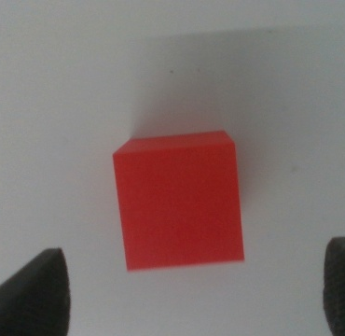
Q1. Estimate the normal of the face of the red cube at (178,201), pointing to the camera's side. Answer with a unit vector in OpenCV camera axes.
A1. (-0.05, 0.14, -0.99)

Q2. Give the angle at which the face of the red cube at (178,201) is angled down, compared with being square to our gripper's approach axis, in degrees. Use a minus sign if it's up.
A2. -13

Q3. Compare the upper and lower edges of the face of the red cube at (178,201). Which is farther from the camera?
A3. the lower edge

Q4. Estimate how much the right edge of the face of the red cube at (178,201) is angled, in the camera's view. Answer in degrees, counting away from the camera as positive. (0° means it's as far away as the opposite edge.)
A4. -2

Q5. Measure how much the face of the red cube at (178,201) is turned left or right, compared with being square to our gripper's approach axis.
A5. left by 1 deg

